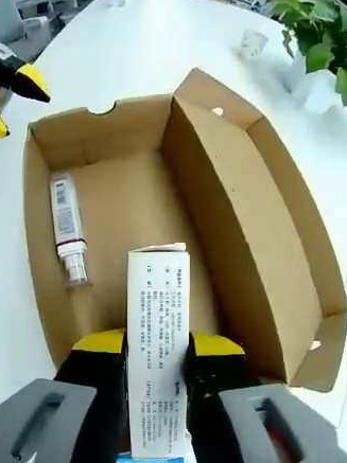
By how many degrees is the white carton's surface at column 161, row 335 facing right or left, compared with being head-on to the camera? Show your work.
Normal (right, down, forward): [0.11, -0.23, -0.97]
Result: 4° right
